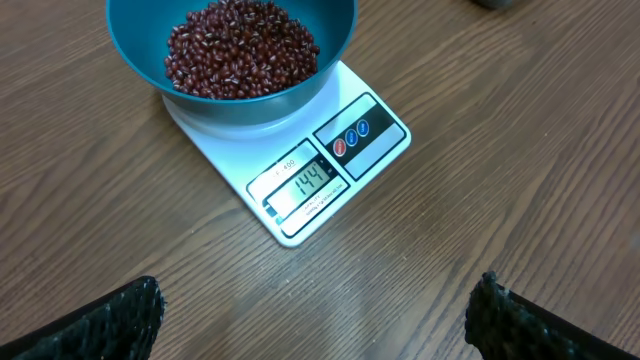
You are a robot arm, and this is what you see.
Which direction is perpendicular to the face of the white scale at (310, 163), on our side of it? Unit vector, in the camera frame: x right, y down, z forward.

x=0.12, y=-0.26, z=-0.96

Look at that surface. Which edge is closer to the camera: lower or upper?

the lower edge

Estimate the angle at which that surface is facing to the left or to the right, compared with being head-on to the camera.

6° to the right

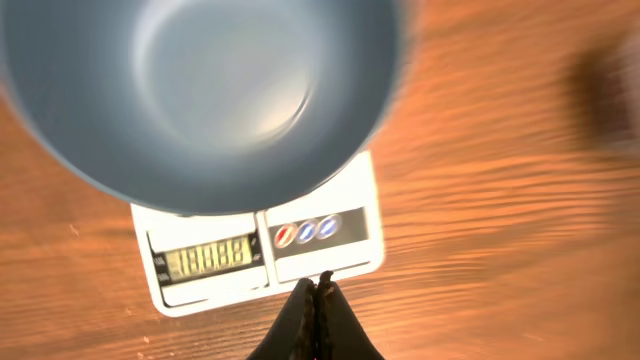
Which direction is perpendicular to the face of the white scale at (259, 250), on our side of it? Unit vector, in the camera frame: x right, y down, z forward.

x=0.15, y=0.07, z=-0.99

